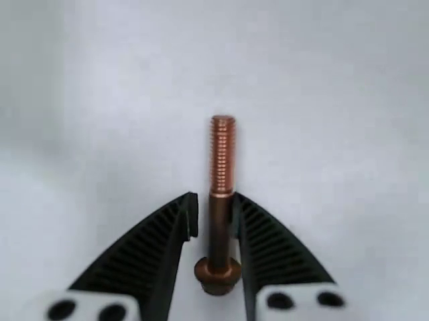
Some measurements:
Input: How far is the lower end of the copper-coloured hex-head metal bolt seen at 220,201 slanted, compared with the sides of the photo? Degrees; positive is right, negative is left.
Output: -2
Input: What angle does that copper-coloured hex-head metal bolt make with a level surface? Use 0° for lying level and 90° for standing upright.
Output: 8°.
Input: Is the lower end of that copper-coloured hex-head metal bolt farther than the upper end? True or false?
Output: True.
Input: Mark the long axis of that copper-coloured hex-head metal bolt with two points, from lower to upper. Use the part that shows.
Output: 217,295 and 224,115
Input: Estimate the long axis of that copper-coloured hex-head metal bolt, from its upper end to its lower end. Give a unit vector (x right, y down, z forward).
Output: (-0.03, 0.97, 0.23)
